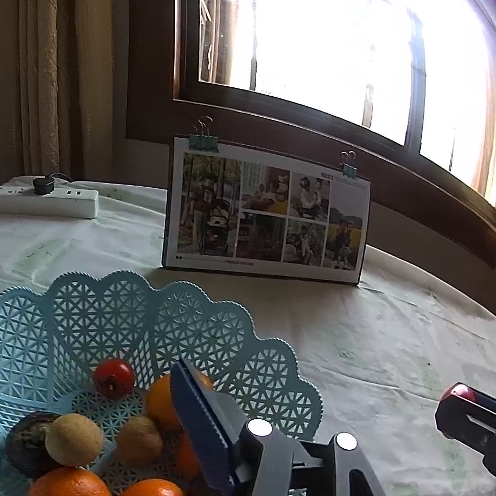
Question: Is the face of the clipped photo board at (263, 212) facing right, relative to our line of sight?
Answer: Yes

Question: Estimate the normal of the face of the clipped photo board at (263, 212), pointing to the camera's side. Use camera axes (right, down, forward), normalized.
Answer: x=0.41, y=0.17, z=-0.90

